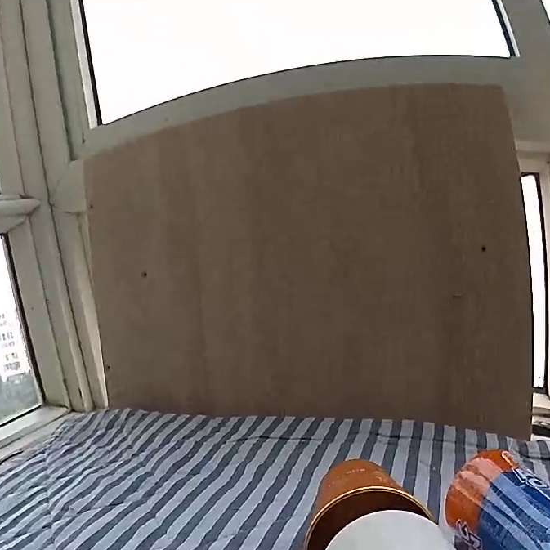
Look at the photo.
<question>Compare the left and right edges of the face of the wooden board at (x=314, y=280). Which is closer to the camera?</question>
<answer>right</answer>
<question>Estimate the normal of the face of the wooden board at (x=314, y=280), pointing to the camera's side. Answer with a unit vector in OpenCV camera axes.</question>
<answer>[-0.37, -0.07, -0.93]</answer>
